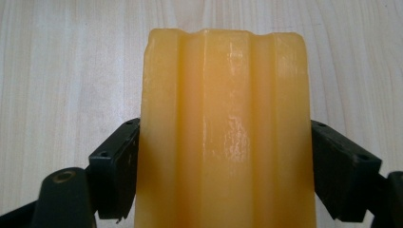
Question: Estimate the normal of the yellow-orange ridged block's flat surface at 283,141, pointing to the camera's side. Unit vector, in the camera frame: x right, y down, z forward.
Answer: (-0.02, -0.14, -0.99)

